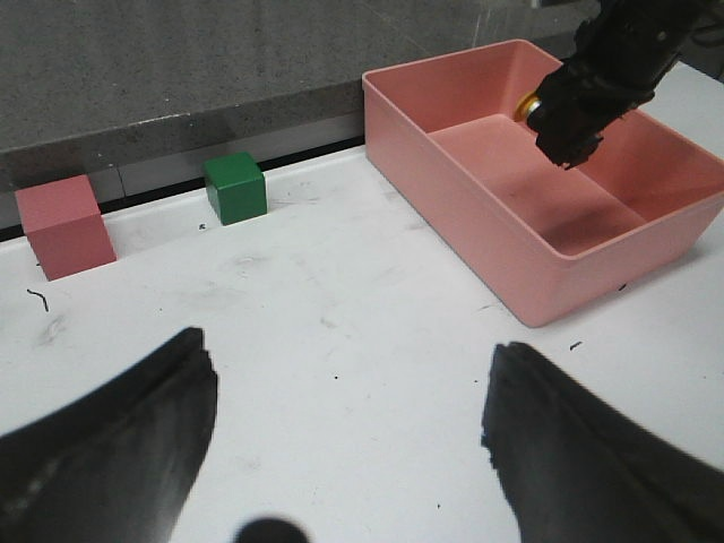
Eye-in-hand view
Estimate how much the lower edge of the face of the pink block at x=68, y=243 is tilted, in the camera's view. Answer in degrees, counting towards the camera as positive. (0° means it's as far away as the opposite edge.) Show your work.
Normal (right, down, forward): x=0.50, y=0.66, z=-0.56
Result: -40

